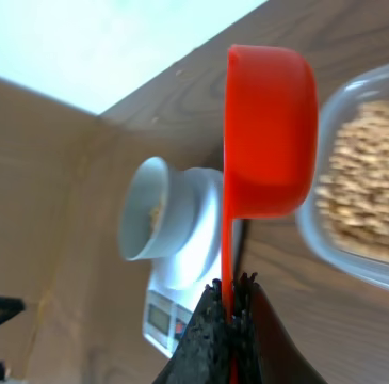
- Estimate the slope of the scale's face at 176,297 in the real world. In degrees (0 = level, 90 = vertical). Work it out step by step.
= Normal (right, down, forward): x=-0.86, y=-0.13, z=-0.50
Up: x=-0.83, y=-0.26, z=-0.49
Result: 8 degrees
